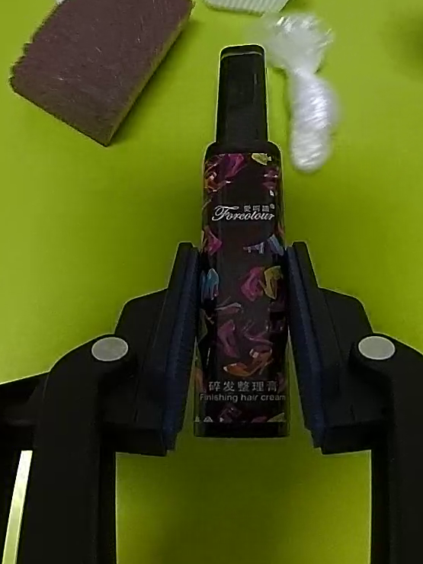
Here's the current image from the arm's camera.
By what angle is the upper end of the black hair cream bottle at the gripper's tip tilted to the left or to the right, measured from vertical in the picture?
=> right by 1 degree
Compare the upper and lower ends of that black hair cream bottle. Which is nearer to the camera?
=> lower
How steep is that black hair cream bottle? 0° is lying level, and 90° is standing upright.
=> 8 degrees
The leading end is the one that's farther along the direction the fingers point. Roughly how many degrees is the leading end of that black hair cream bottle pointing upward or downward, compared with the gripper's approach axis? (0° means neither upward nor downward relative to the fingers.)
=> up by 38 degrees
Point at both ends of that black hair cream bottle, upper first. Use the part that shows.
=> column 243, row 45 and column 239, row 438
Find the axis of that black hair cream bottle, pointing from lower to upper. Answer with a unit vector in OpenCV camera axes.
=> x=0.04, y=-0.94, z=0.33
